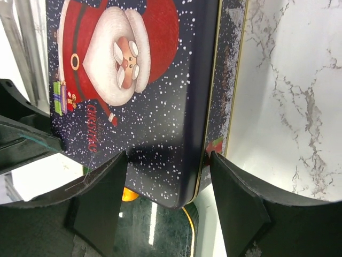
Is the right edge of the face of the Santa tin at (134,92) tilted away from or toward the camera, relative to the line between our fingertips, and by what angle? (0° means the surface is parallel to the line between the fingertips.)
toward by 36 deg

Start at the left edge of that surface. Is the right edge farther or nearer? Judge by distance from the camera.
nearer

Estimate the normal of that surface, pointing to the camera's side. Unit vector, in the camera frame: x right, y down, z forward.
x=-0.58, y=0.16, z=-0.80

